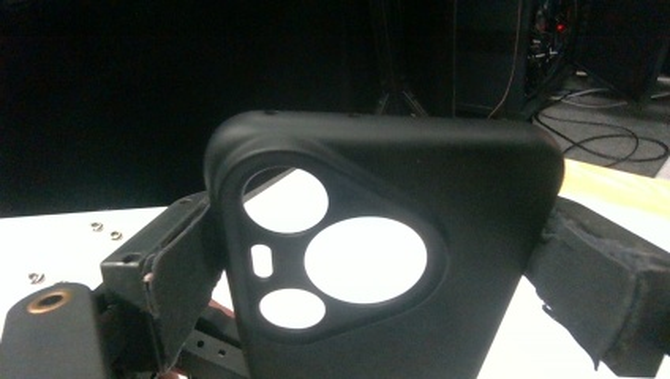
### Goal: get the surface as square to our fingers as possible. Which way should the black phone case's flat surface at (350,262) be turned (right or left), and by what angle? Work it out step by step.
Normal (right, down, forward): (0.02, 0.43, -0.90)
Fingers: (-0.01, -0.30, 0.95)
Result: turn it left by 1°

